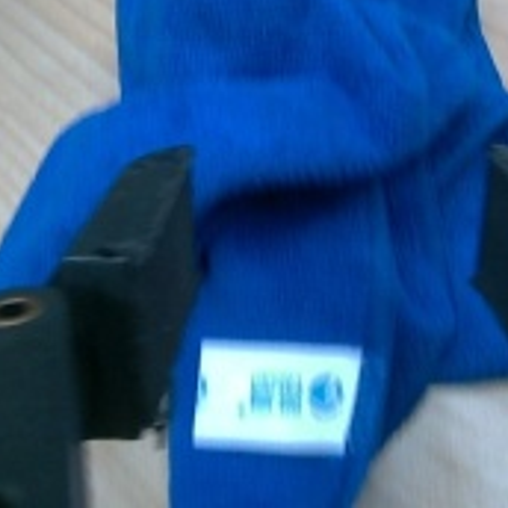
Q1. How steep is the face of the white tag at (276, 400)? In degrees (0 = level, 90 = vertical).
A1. 16 degrees

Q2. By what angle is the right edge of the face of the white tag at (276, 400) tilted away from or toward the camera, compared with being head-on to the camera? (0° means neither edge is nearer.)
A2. 7 degrees toward the camera

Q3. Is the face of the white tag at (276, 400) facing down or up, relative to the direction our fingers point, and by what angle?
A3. 38 degrees up

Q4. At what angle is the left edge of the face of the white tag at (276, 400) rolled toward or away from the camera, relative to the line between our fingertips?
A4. 7 degrees away from the camera

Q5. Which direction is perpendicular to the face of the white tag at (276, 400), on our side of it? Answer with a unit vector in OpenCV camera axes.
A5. [-0.16, -0.19, -0.97]

